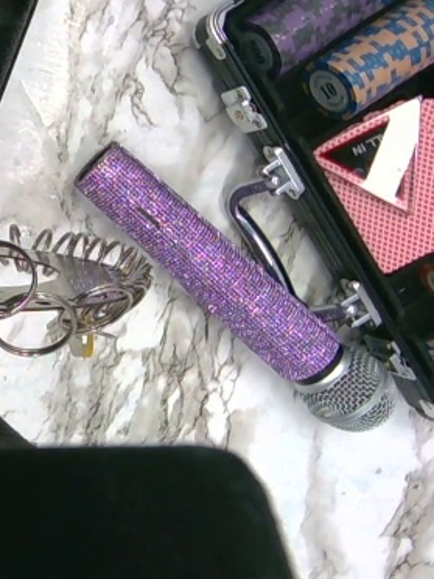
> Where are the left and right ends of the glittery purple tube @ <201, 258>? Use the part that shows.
<94, 158> and <322, 372>
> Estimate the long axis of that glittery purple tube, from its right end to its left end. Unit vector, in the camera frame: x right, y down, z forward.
(-0.65, -0.66, -0.38)
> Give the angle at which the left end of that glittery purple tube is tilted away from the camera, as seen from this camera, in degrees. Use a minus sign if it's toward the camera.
-20
